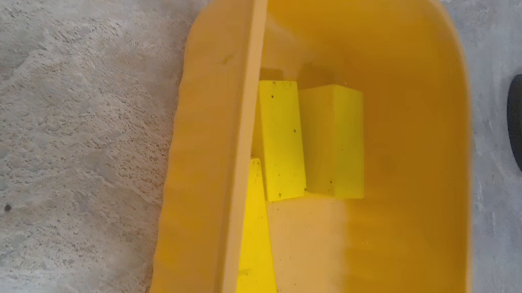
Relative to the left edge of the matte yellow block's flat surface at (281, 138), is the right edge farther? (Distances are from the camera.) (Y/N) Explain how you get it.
Normal (right, down, forward): (0.78, -0.02, -0.63)
Result: Y
